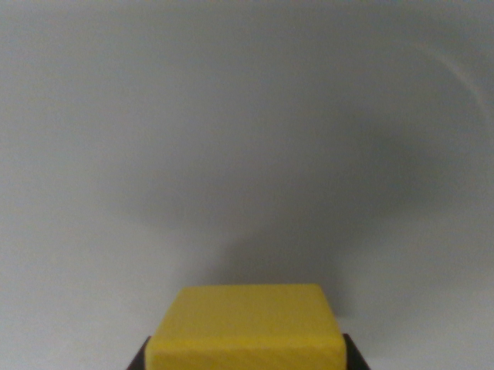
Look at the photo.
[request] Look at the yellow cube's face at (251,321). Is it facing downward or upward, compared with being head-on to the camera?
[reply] upward
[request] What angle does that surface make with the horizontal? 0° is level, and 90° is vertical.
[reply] 87°
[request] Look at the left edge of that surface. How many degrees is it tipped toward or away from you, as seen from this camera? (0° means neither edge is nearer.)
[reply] away from me by 2°
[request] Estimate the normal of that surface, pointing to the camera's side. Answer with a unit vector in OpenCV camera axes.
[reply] (-0.01, -0.99, -0.12)
